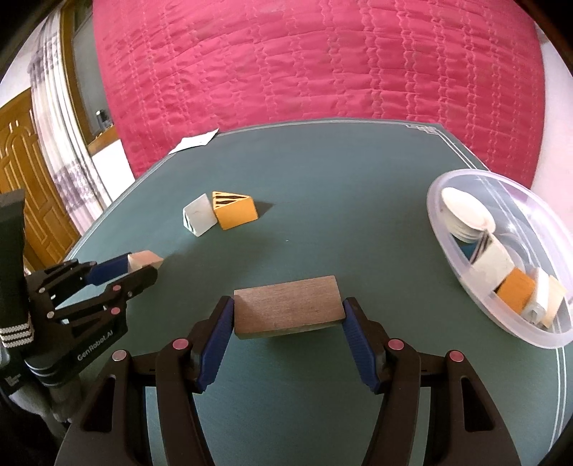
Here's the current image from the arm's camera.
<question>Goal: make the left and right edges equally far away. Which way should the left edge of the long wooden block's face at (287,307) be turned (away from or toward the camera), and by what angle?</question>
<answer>Turn it 4 deg toward the camera.</answer>
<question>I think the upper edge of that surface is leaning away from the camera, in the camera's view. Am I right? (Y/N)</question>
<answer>Y</answer>
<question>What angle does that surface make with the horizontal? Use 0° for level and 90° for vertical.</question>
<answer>11 deg.</answer>
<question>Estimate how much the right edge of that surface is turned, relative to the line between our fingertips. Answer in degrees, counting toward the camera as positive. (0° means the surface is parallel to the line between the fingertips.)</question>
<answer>4</answer>
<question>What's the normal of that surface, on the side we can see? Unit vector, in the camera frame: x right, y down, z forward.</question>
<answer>(-0.07, -0.62, -0.78)</answer>
